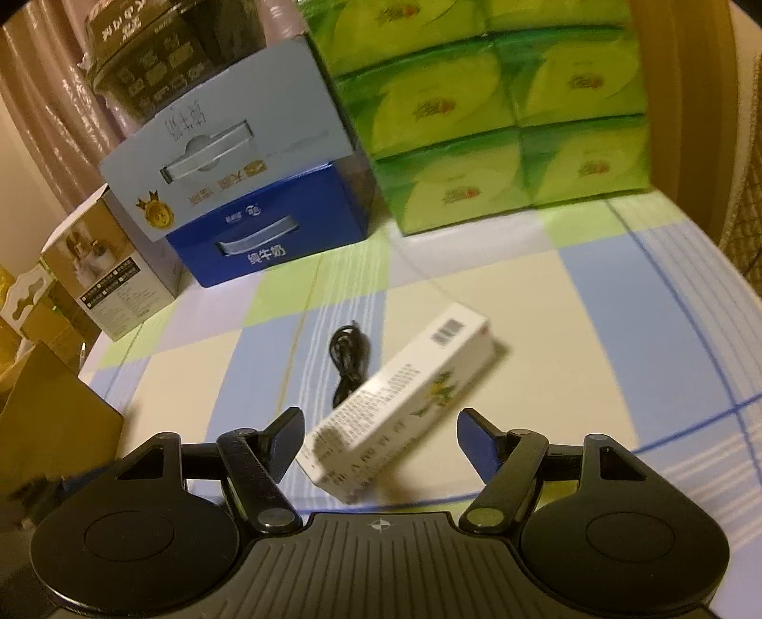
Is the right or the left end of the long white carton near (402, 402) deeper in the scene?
right
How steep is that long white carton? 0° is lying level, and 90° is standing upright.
1 degree
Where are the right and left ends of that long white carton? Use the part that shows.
(485, 316) and (315, 485)
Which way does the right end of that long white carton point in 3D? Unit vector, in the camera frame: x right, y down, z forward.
(0.71, -0.64, 0.28)
